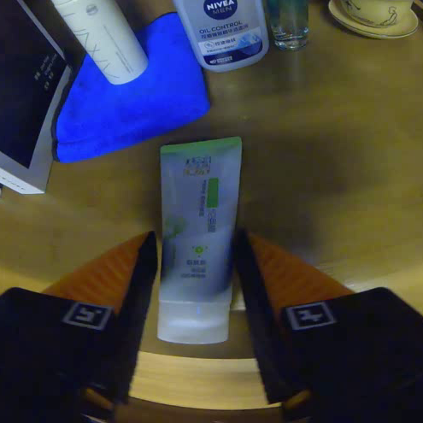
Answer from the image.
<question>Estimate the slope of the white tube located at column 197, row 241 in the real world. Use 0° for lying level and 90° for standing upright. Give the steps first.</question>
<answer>Ends: upper column 201, row 135; lower column 193, row 343
Axis, lower to upper (right, down, forward): [0.02, -0.97, 0.23]
Up: [-0.24, -0.21, -0.95]
Result: 1 degree</answer>
